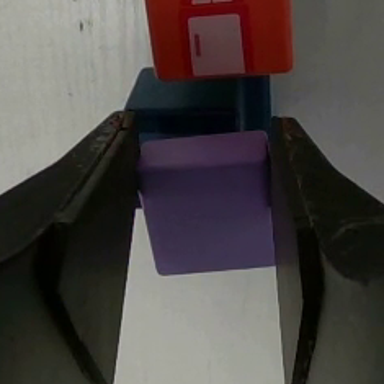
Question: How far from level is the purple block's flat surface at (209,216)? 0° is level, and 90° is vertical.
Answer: 3°

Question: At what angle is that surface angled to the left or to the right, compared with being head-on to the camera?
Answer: 2° to the left

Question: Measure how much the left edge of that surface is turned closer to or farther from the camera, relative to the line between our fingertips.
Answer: 0°

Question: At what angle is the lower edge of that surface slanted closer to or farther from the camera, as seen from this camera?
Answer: 37° farther from the camera

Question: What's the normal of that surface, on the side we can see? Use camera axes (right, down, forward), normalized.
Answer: x=-0.05, y=0.58, z=-0.81

